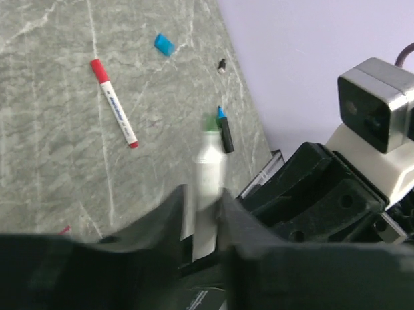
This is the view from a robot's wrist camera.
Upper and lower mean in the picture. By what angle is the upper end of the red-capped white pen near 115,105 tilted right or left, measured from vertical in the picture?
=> 25 degrees left
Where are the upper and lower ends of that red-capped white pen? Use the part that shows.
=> 94,59 and 134,147
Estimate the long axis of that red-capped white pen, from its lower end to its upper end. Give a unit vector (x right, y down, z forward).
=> (-0.38, -0.91, -0.16)
